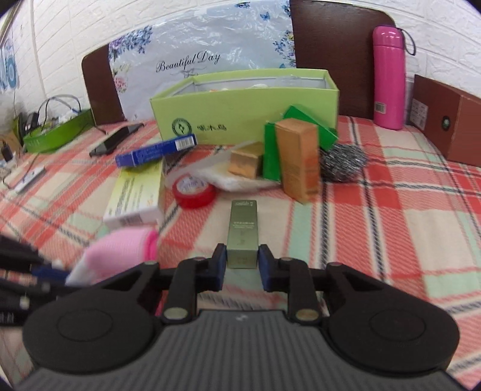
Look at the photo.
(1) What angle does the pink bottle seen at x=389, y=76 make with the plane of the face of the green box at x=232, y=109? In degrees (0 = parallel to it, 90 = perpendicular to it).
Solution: 9 degrees
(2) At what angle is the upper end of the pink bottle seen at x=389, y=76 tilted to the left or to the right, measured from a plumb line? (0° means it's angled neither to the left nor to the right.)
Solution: 6 degrees to the left
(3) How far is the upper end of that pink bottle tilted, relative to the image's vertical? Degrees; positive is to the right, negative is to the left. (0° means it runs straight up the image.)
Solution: -1
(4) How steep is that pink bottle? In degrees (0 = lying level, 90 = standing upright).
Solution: 82 degrees
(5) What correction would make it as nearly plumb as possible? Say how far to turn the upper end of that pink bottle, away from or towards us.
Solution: Turn it 6 degrees towards us
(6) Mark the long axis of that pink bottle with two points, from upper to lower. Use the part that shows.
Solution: x=386, y=25 and x=387, y=128
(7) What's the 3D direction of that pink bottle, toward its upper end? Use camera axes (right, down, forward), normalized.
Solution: [-0.14, -0.84, -0.53]
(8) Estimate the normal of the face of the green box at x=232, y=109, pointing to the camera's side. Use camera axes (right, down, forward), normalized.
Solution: [-0.26, 0.67, -0.70]
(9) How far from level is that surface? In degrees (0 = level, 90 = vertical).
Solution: 88 degrees
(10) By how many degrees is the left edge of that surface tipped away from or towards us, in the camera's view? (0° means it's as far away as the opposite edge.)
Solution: 18 degrees away from us
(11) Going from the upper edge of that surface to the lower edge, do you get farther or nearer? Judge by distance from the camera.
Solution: Farther
